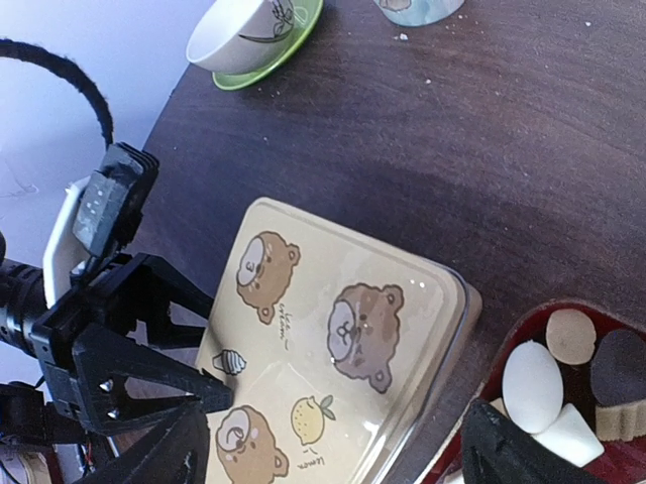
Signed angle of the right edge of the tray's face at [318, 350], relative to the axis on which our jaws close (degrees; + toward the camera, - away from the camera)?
35
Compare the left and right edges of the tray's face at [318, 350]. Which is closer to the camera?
Right
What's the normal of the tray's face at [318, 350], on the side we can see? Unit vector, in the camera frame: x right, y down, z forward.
(-0.60, -0.18, -0.78)
